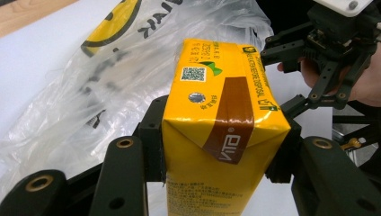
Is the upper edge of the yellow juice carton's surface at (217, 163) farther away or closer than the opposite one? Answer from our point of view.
closer

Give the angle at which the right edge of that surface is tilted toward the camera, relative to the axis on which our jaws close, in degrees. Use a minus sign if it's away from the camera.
3

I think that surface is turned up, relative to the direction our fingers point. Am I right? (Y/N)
N

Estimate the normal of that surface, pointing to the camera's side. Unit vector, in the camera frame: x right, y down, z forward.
(-0.06, 0.59, -0.81)

